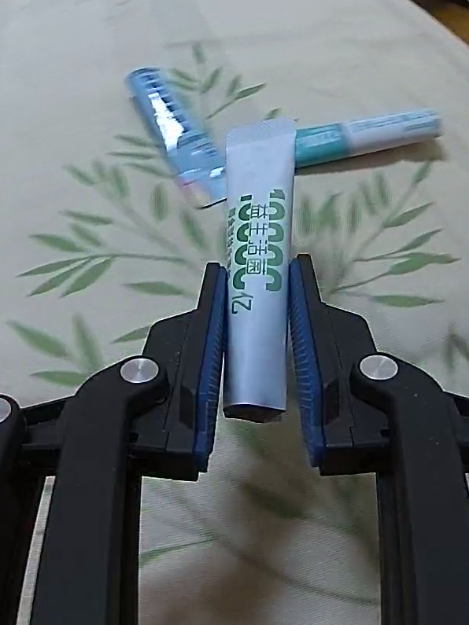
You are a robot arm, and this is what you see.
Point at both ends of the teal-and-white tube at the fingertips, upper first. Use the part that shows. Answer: <263, 119> and <251, 421>
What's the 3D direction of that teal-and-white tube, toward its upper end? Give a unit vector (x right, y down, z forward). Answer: x=0.06, y=-0.92, z=0.39
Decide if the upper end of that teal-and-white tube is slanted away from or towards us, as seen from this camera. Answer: away from us
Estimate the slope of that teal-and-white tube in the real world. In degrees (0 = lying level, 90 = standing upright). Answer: 5°
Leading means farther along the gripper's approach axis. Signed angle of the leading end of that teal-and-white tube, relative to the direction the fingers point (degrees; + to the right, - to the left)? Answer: 3
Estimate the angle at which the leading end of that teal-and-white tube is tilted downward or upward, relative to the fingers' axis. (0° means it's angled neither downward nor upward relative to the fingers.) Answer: upward by 34°
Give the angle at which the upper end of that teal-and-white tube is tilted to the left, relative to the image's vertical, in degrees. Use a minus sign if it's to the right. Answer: -2
